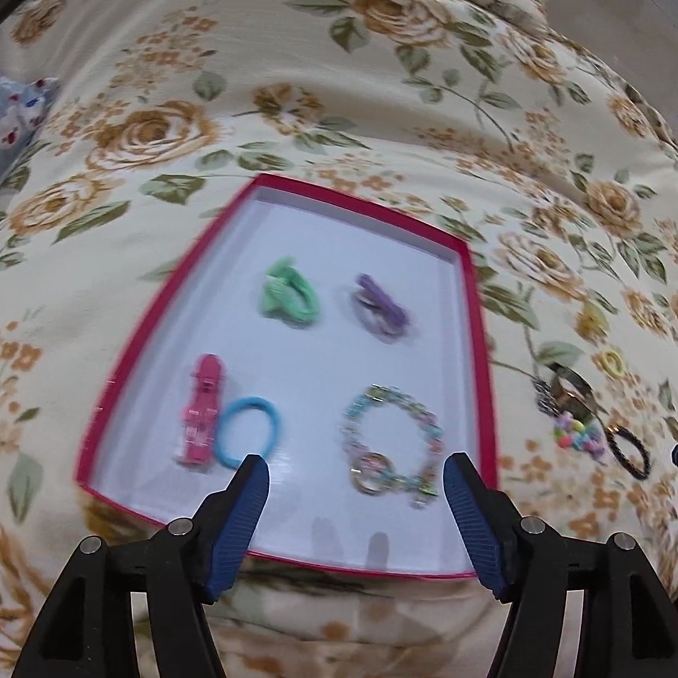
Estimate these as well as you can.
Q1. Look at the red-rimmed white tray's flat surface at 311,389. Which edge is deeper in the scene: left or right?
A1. The right edge.

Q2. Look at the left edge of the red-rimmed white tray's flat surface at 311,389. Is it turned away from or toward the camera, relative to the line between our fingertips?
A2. Toward the camera.

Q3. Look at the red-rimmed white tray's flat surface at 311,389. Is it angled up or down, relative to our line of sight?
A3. Up.

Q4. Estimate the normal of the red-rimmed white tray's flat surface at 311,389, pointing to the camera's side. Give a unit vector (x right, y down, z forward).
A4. x=0.26, y=-0.57, z=-0.78

